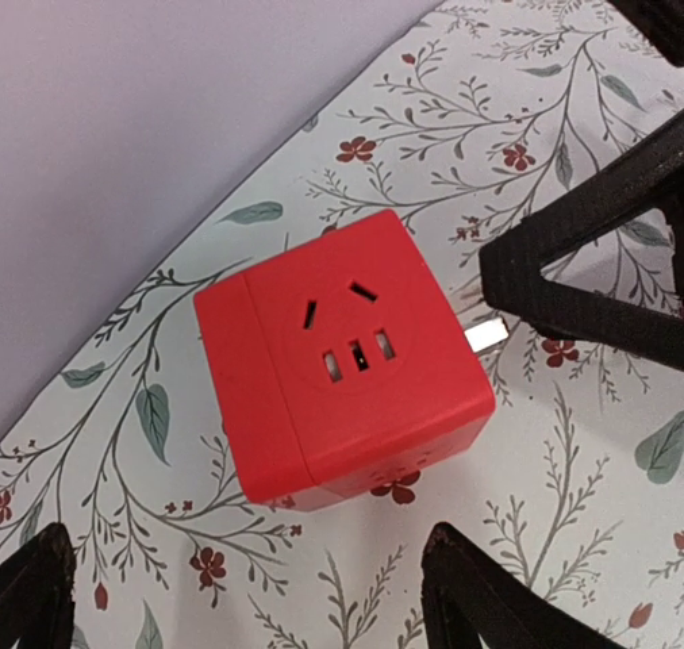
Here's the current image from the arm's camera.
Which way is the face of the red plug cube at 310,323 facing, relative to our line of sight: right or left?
Left
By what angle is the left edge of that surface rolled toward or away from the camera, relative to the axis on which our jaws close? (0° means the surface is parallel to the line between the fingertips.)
19° away
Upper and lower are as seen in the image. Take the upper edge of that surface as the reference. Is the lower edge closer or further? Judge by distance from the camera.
Closer
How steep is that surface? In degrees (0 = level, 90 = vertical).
1°
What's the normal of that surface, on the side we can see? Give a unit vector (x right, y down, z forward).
x=-0.14, y=-0.40, z=-0.90
